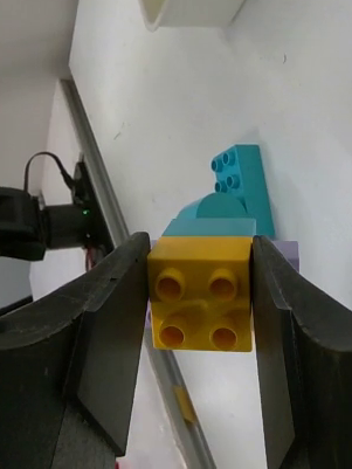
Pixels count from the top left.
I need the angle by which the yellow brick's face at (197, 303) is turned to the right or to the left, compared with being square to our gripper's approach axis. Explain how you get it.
Normal (right, down, forward): x=-0.20, y=0.34, z=-0.92
Fingers: x=0.06, y=-0.83, z=0.56
Result: left by 7°
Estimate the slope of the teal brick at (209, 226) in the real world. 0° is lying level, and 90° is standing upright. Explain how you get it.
Ends: right (255, 226); left (163, 227)
Axis, left to right (right, down, forward): x=0.99, y=0.00, z=-0.16
Up: x=-0.90, y=0.09, z=-0.43
Result: 55°
